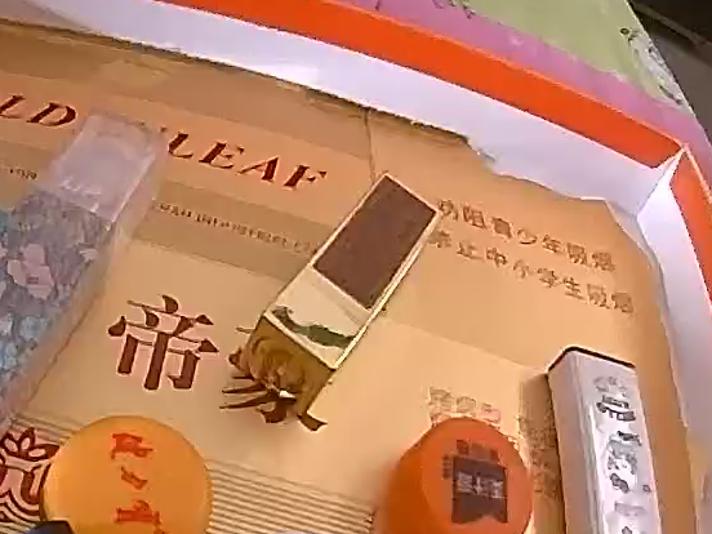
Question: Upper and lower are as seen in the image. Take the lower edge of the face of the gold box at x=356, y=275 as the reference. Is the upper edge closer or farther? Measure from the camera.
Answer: farther

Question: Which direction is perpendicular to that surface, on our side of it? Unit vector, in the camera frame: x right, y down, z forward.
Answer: x=0.38, y=-0.60, z=-0.70

